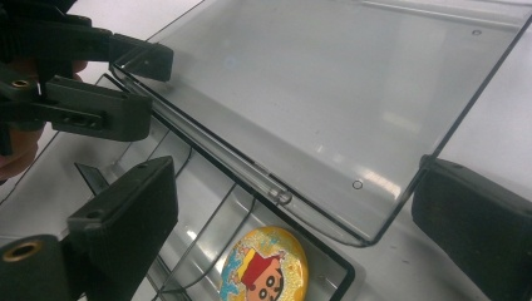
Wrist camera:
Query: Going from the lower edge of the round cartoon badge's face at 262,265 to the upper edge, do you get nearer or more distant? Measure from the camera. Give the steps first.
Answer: Normal (right, down, forward): x=-0.48, y=-0.54, z=-0.69
Result: more distant
